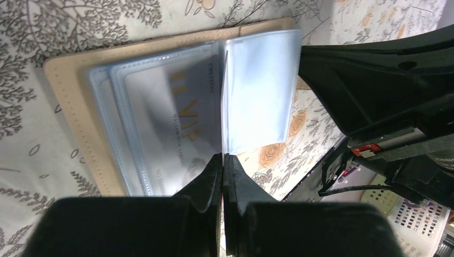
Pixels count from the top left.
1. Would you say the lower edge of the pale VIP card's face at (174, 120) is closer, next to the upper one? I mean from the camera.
No
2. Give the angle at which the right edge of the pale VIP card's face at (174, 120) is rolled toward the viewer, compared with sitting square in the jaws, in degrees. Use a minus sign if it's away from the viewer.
-41
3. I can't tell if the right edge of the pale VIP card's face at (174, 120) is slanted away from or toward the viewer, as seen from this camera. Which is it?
Away
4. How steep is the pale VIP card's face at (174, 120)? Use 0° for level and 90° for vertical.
1°
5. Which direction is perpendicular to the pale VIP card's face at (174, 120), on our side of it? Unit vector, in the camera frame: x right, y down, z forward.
[0.65, 0.39, -0.66]
